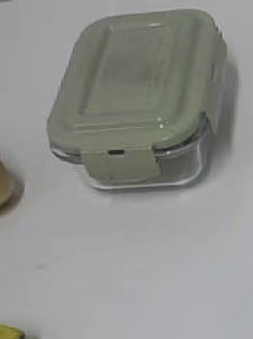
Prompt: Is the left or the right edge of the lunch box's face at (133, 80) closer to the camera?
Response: the right edge

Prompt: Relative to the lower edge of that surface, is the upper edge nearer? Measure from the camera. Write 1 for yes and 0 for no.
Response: 0

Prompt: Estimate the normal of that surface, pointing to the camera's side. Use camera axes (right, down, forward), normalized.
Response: [-0.26, -0.71, -0.66]

